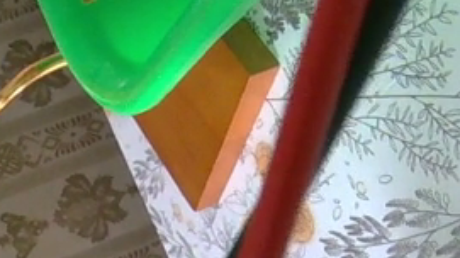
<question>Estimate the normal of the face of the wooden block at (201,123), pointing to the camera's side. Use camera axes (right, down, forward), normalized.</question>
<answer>[-0.81, 0.28, -0.52]</answer>
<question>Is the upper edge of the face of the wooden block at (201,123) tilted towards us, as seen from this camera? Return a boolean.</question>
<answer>true</answer>
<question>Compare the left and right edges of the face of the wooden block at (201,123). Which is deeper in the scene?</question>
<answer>the left edge</answer>
